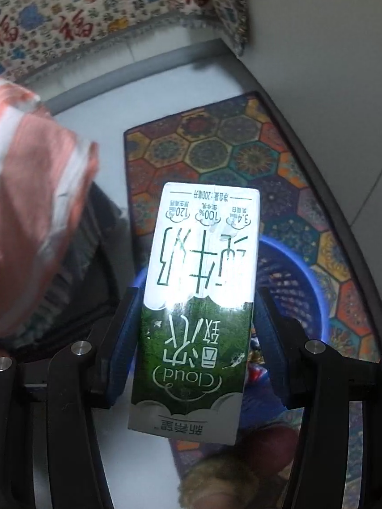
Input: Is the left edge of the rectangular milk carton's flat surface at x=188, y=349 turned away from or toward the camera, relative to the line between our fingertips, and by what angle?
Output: Away from the camera by 4°.
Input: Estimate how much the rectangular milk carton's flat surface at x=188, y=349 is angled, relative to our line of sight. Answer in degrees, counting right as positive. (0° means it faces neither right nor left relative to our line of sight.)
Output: -5
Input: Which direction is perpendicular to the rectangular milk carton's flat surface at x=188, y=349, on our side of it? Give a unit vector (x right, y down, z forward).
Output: (-0.08, -0.20, -0.98)
